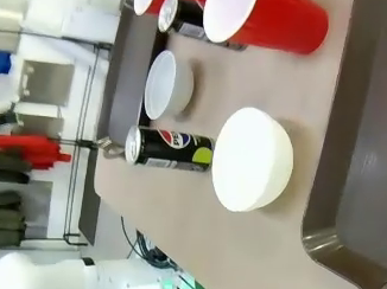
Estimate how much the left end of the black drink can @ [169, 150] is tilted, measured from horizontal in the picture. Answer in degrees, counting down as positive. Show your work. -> Ends: left [125, 145]; right [212, 156]
Result: -7
